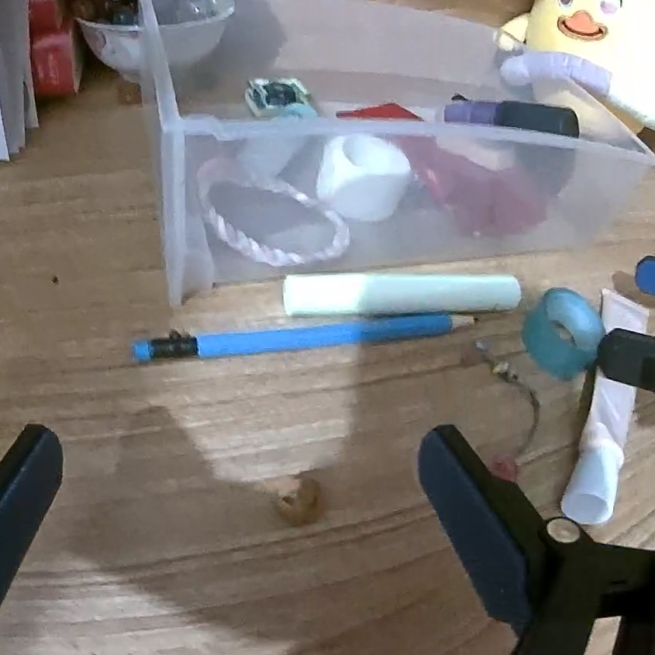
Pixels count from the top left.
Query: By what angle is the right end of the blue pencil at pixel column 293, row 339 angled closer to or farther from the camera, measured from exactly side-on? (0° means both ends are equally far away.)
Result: Farther by 16°
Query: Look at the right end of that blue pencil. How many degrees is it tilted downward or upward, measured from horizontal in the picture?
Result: Up by 5°
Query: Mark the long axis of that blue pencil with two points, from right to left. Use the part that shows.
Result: column 454, row 322 and column 132, row 352
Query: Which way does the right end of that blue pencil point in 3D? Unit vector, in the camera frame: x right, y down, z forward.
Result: [0.94, -0.09, 0.32]
